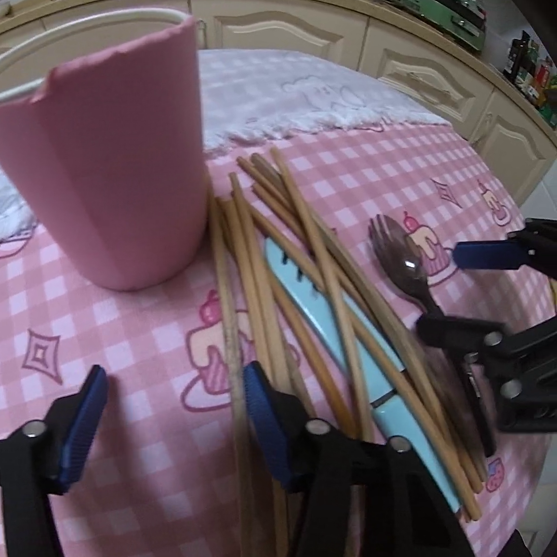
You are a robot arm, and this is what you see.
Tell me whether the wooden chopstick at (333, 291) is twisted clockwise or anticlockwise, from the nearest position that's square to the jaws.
anticlockwise
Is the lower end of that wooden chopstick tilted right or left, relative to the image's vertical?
right
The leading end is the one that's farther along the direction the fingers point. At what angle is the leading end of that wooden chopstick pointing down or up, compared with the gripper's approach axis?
up by 50°
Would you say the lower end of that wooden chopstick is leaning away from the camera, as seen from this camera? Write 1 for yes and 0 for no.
0
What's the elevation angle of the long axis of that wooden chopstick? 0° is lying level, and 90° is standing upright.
1°
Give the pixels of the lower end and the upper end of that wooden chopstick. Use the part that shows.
(367, 442) and (272, 147)
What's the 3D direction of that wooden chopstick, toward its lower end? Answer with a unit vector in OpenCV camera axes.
(0.25, 0.88, -0.40)
